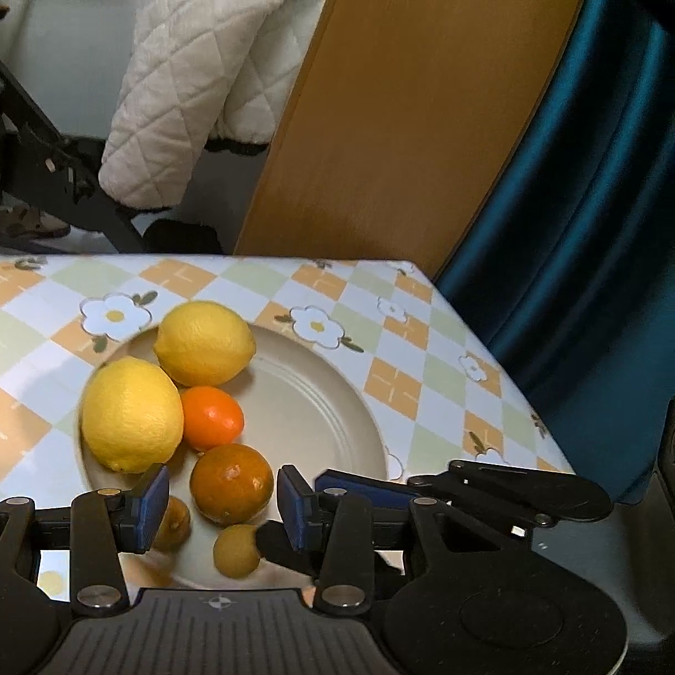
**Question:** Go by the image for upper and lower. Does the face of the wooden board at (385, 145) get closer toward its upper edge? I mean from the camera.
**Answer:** yes

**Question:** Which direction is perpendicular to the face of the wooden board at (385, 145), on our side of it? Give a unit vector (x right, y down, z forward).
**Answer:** [0.06, 0.65, -0.76]

